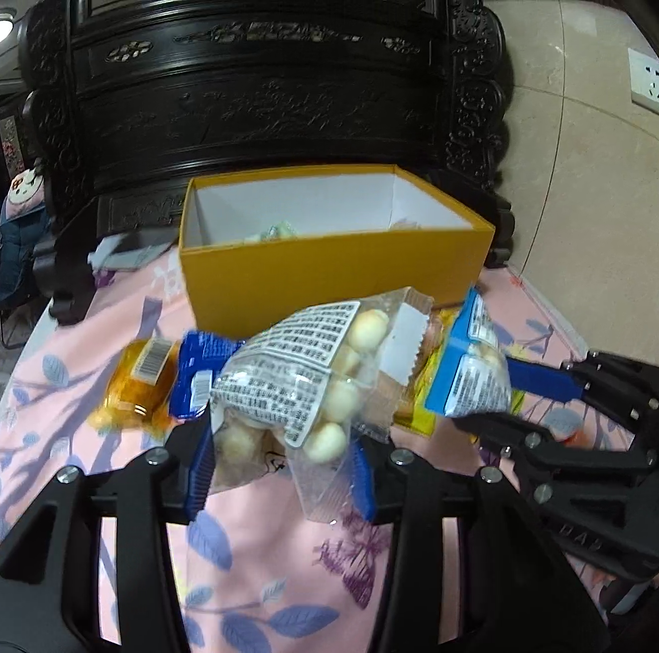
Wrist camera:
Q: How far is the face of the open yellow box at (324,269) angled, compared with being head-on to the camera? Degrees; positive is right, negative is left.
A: 22
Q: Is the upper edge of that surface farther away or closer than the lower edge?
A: Closer
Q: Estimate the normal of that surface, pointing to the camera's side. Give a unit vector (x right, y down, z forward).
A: (0.31, 0.69, -0.66)
